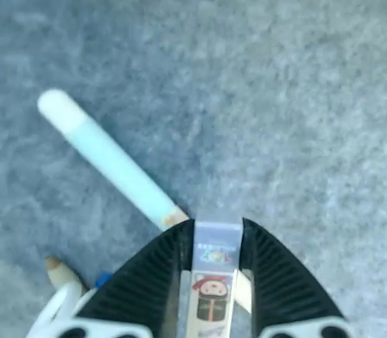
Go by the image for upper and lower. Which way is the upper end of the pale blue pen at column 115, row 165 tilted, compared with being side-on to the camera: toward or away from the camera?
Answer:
Toward.
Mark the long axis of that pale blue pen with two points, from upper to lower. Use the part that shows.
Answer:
column 43, row 92 and column 178, row 228
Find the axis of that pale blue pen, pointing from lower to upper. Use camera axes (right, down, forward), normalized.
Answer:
(-0.63, -0.72, -0.30)
